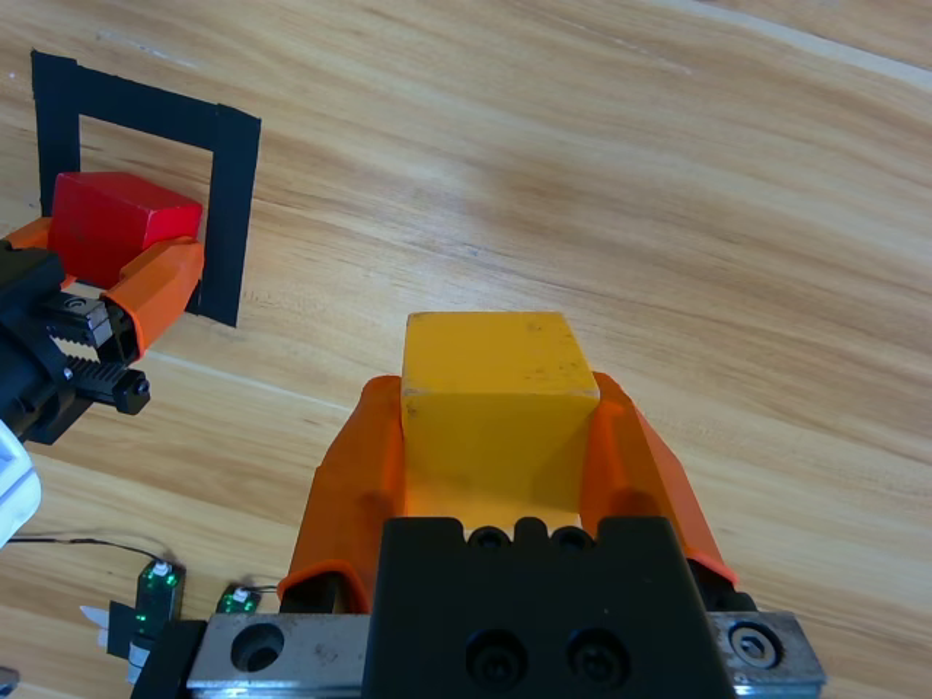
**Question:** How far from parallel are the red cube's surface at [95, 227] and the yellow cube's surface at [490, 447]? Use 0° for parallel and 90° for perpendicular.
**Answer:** 11°.

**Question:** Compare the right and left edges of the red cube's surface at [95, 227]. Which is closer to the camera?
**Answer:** The right edge.

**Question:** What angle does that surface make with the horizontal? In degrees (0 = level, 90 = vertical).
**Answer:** 3°.

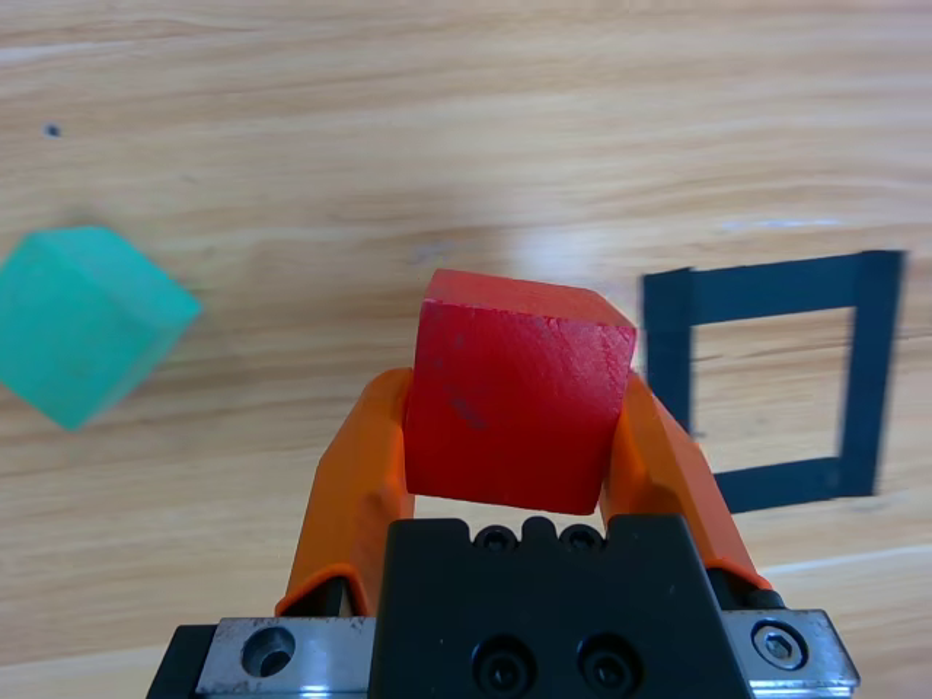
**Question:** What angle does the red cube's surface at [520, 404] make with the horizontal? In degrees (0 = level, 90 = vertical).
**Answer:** 6°.

